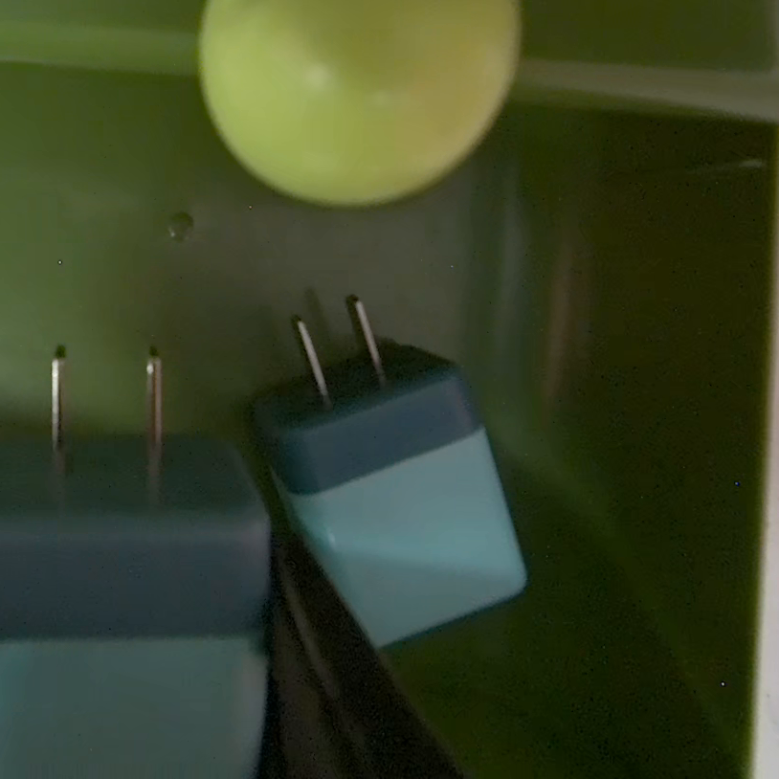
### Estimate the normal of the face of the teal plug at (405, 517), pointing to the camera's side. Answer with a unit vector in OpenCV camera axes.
[0.40, 0.20, -0.90]

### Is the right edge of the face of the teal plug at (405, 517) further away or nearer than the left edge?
Further away

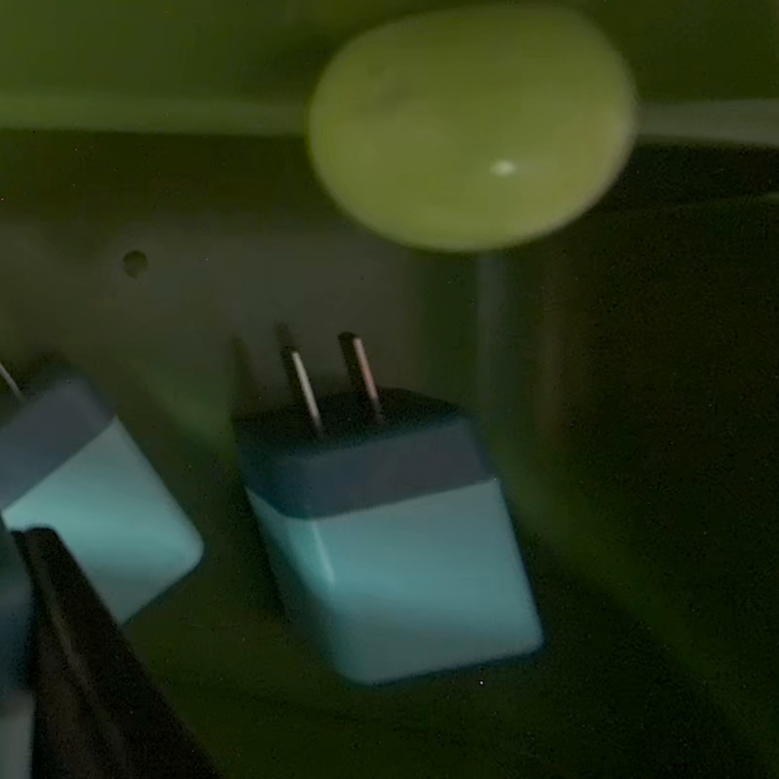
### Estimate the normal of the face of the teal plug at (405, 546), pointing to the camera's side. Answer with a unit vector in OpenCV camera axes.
[0.53, 0.13, -0.84]

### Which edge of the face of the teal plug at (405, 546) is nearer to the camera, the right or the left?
Left

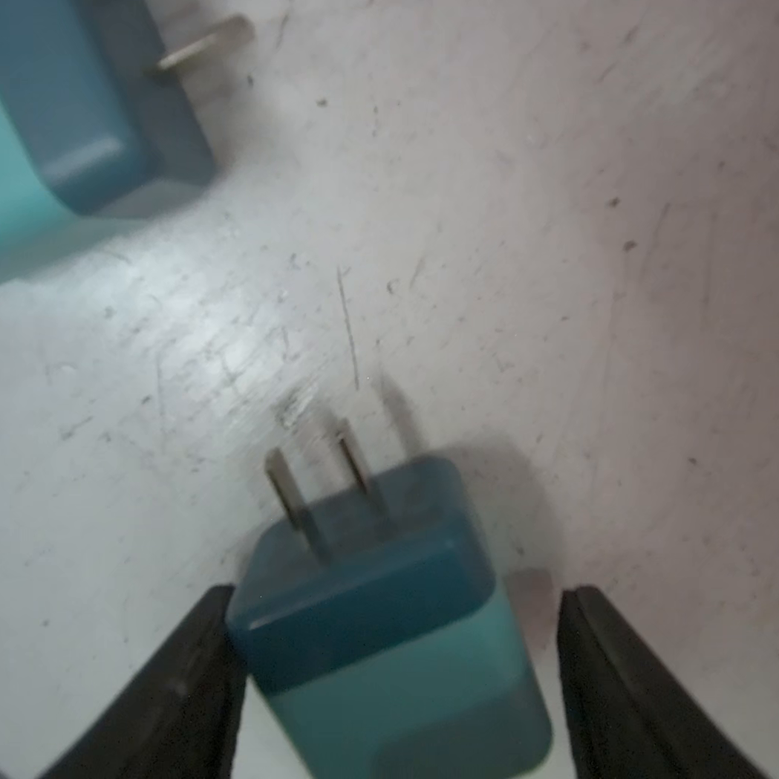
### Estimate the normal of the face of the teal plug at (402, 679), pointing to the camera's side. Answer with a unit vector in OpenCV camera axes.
[-0.01, 0.33, -0.94]

